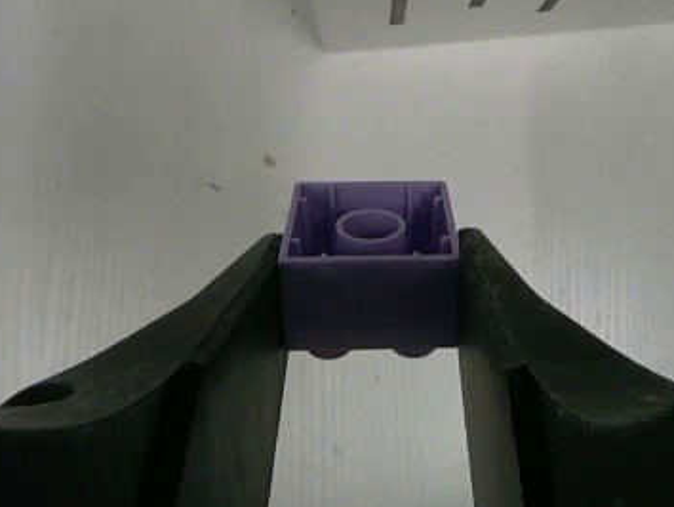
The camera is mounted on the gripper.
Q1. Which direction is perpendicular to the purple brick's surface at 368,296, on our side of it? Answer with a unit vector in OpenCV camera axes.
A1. (-0.04, 0.49, -0.87)

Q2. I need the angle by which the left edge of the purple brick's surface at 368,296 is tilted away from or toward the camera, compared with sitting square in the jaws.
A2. 2 deg toward

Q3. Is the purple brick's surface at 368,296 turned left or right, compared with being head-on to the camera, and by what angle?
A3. 0 deg

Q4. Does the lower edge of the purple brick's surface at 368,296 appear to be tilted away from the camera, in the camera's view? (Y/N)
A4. Y

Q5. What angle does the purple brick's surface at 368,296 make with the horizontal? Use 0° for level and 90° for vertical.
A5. 29 deg

